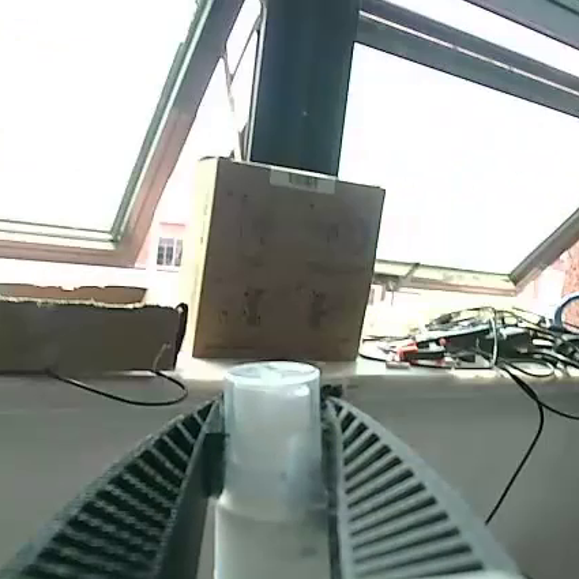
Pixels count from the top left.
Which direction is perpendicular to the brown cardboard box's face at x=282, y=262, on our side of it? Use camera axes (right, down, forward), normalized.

[0.47, 0.10, -0.88]

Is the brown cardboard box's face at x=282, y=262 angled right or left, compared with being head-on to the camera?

right

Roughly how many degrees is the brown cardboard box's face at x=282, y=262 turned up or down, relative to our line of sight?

down by 4 degrees

